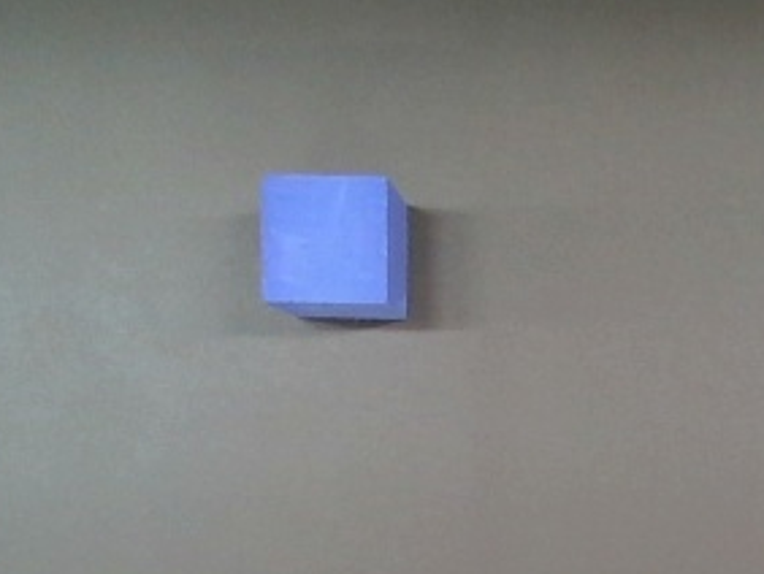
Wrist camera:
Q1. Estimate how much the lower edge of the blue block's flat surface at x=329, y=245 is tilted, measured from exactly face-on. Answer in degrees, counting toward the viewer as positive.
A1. 10

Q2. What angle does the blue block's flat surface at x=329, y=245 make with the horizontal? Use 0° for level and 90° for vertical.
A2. 0°

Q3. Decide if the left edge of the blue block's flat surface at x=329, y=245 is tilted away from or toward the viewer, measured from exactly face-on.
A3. Away

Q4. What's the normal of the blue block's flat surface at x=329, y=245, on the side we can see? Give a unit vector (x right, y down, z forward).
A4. (-0.17, -0.14, -0.98)

